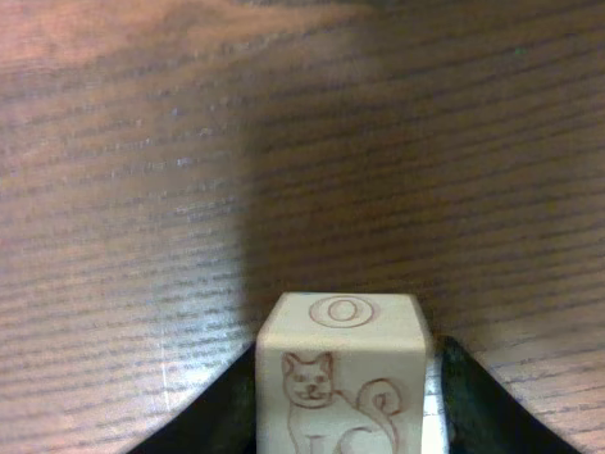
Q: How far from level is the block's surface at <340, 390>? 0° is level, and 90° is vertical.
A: 1 degree
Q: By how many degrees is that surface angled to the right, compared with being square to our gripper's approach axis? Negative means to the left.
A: -1
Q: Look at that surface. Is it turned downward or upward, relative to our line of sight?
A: down
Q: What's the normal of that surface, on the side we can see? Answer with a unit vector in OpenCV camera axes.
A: (-0.13, 0.10, -0.99)
